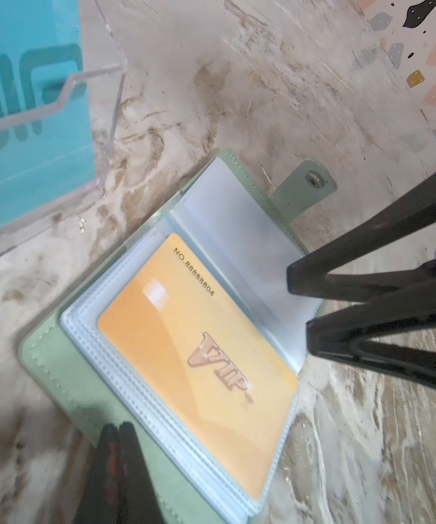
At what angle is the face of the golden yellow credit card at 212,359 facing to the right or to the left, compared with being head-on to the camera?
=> 42° right
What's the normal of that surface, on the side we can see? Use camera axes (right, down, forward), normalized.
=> x=0.67, y=-0.33, z=-0.66
